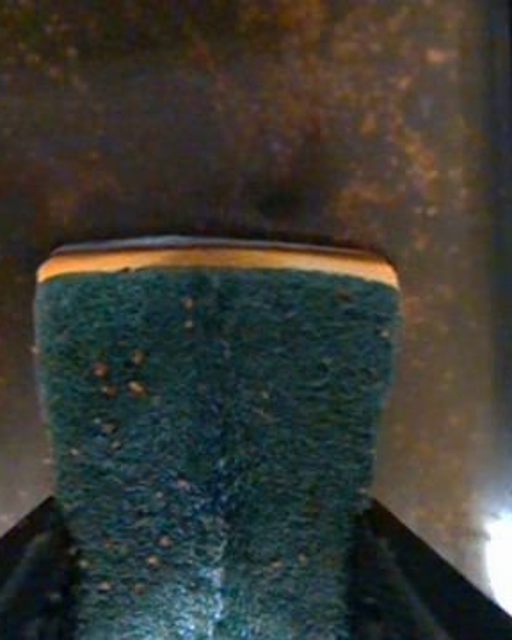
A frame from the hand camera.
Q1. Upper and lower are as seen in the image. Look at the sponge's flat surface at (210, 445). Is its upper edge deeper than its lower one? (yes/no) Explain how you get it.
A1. Normal (right, down, forward): [0.12, 0.13, -0.99]
Result: no

